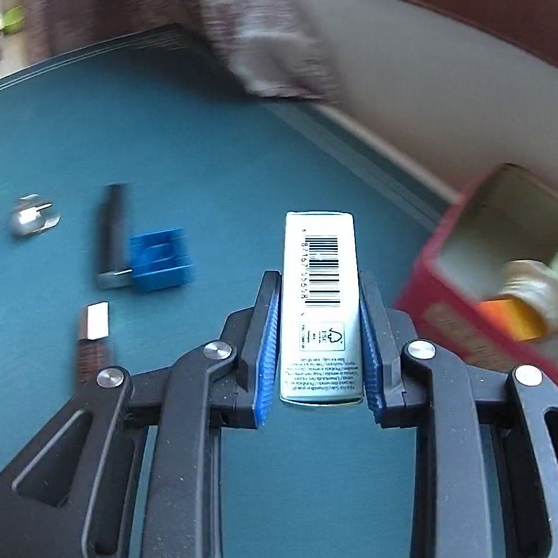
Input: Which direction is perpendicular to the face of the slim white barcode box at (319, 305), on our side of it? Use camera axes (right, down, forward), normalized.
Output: x=-0.04, y=-0.40, z=-0.91
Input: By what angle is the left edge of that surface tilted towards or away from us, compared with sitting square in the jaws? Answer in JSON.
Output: {"direction": "towards", "degrees": 2}
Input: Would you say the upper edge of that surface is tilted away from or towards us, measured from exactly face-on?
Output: away
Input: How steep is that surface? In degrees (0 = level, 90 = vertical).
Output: 11 degrees
